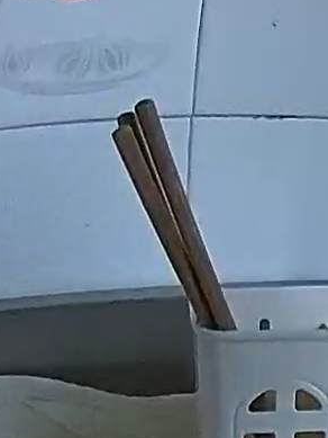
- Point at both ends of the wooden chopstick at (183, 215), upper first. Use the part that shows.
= (141, 100) and (228, 331)
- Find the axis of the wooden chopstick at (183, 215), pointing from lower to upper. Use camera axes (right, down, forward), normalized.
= x=-0.35, y=-0.82, z=-0.45
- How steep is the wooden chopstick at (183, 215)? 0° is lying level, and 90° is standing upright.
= 64 degrees.
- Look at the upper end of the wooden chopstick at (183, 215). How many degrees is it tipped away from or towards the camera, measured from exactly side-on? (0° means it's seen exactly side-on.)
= Towards by 28 degrees.
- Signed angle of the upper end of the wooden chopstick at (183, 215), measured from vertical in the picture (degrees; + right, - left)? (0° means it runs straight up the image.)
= -21
